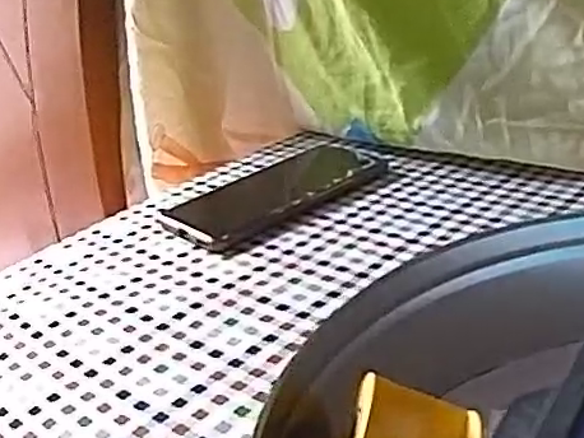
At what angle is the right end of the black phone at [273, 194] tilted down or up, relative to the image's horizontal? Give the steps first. Ends: right [382, 150]; left [166, 241]
Result: up by 23 degrees
